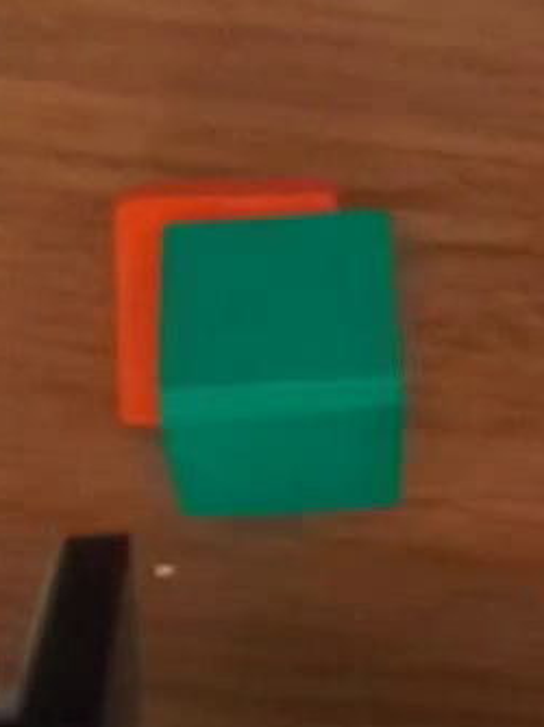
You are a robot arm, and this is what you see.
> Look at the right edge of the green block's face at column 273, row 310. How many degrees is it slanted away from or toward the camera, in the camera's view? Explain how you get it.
Normal (right, down, forward): (-0.09, -0.49, -0.87)
Result: toward by 6°
